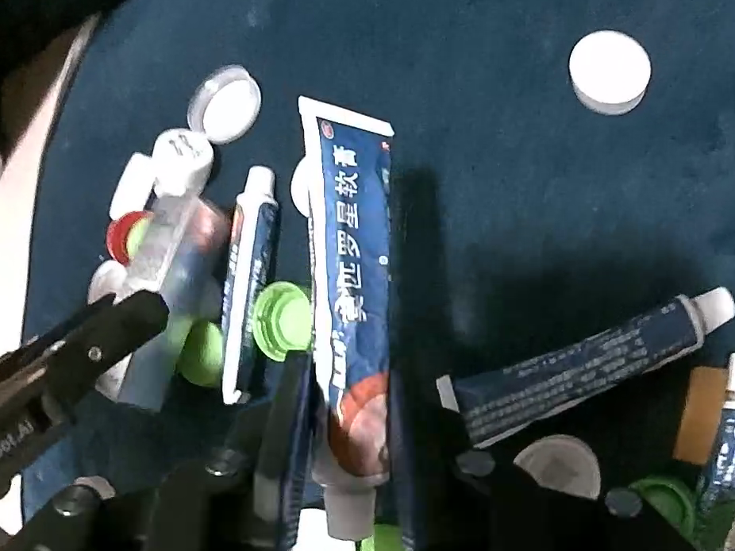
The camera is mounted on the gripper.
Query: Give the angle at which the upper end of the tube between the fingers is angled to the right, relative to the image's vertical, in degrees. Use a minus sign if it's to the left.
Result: 0
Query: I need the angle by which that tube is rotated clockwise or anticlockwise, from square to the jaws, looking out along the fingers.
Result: 0 degrees.
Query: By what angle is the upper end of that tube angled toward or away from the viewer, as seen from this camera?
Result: 10 degrees away from the viewer.
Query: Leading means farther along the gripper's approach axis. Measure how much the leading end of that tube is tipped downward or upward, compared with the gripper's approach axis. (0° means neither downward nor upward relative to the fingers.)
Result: 61 degrees upward.
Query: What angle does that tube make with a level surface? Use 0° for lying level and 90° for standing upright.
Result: 0 degrees.
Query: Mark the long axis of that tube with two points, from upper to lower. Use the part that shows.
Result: (350, 96) and (352, 540)
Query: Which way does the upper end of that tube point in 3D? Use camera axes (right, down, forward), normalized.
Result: (-0.01, -0.97, 0.22)
